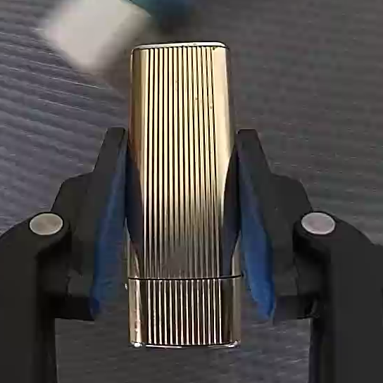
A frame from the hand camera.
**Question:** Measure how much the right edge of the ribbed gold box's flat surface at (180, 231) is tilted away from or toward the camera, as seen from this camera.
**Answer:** toward by 3 degrees

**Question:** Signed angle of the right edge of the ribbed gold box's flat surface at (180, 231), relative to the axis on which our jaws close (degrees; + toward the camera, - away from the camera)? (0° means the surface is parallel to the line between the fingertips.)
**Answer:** 3

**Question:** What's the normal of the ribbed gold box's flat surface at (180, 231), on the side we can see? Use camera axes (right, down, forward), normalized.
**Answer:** (-0.03, -0.04, -1.00)

